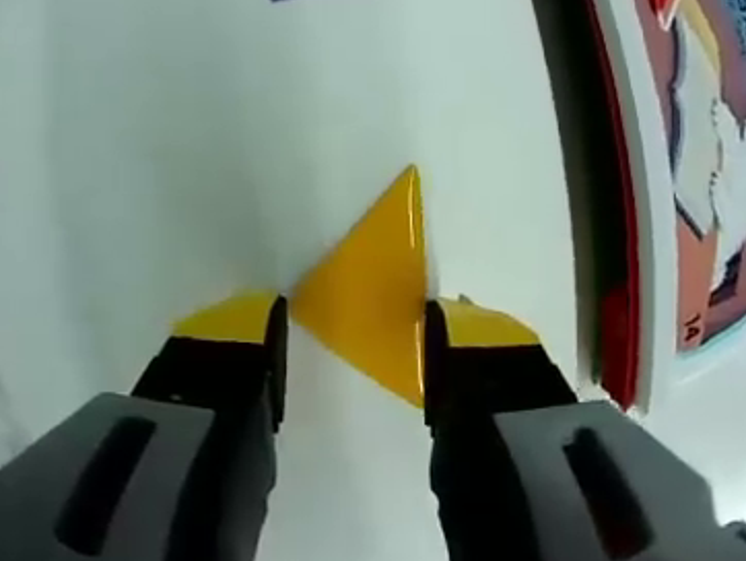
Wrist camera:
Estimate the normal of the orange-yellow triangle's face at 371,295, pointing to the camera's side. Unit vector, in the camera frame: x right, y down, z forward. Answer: x=0.03, y=0.31, z=-0.95
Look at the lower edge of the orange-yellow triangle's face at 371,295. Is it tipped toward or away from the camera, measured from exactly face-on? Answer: Away from the camera.
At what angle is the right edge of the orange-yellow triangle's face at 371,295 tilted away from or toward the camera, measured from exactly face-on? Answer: 2° away from the camera.
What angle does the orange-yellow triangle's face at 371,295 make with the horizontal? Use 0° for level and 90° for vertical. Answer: 0°.
